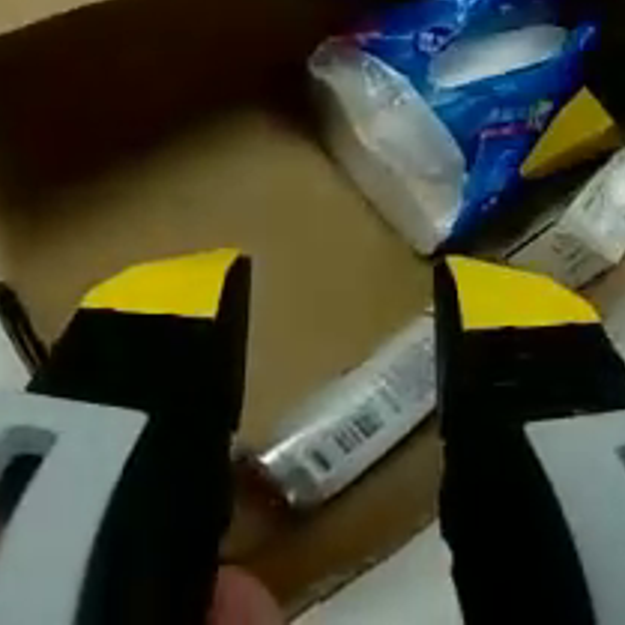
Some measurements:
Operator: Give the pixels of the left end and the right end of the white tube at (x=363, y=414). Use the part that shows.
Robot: (x=273, y=493) and (x=448, y=328)
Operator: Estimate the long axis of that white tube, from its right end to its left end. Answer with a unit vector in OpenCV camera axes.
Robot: x=-0.69, y=0.60, z=-0.40
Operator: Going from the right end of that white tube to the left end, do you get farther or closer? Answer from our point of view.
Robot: closer
